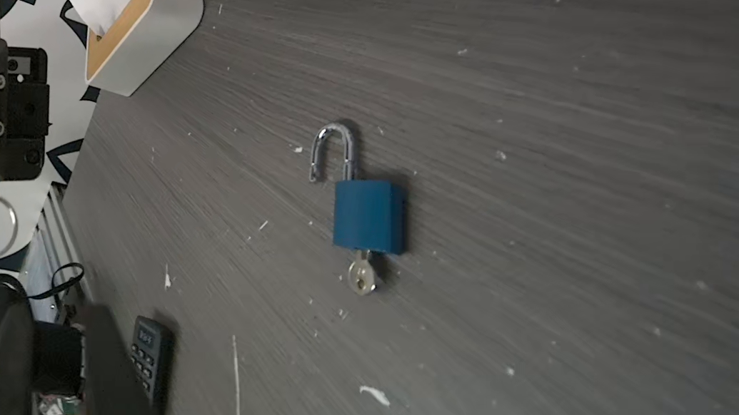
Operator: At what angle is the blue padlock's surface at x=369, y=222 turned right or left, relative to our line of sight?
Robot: 39° left
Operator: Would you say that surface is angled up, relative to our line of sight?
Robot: yes
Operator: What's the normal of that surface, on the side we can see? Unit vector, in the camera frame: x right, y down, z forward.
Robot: (-0.62, -0.15, -0.77)
